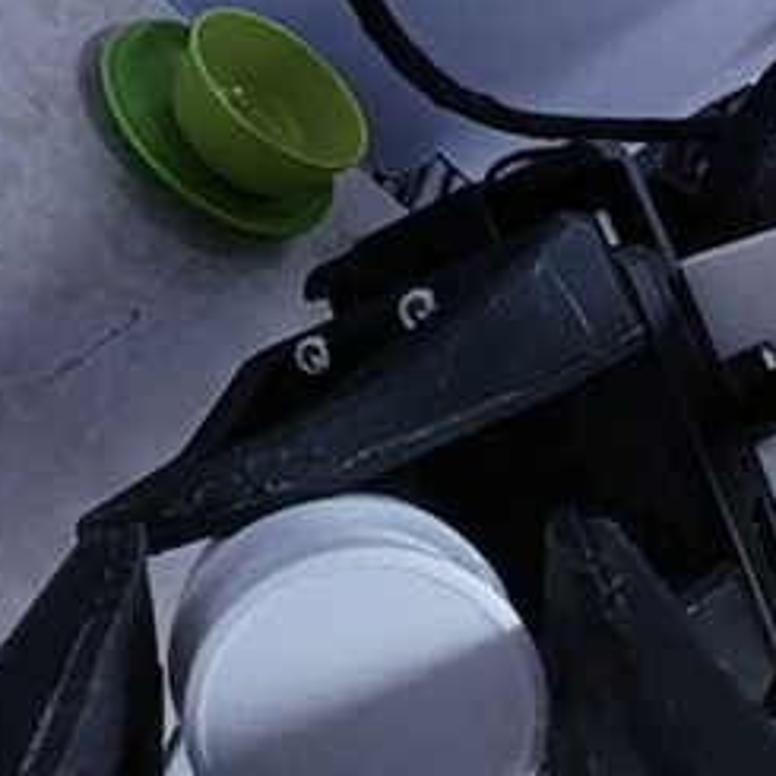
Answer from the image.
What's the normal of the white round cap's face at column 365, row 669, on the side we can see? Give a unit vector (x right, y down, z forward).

(0.15, 0.01, -0.99)

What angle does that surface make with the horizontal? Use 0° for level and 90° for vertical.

49 degrees.

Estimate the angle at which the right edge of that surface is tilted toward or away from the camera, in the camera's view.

Away by 8 degrees.

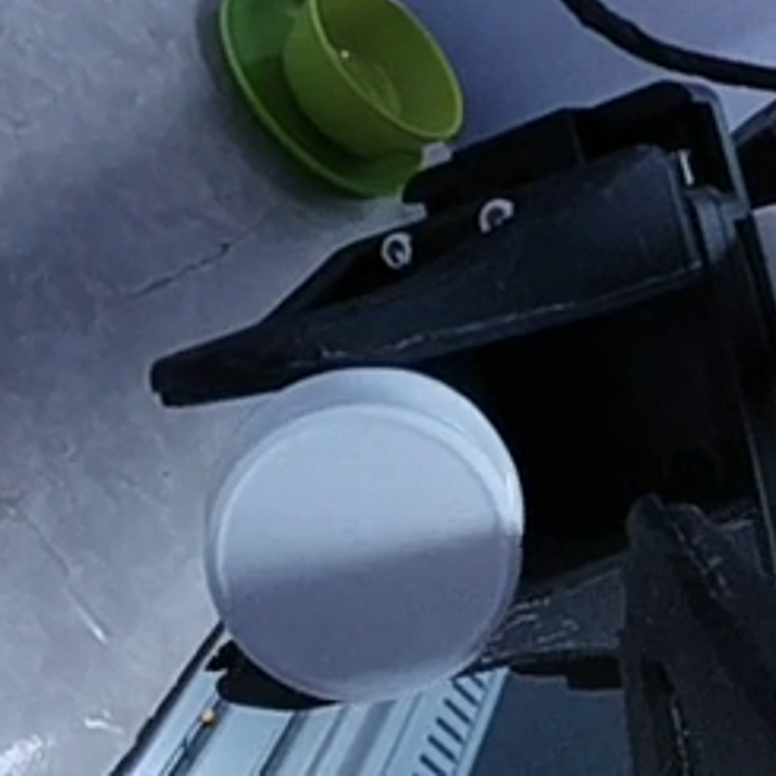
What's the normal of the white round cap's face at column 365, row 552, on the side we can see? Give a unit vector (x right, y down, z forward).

(0.02, 0.04, -1.00)

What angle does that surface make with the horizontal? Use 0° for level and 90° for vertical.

54 degrees.

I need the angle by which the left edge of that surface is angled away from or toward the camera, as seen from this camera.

0 degrees.

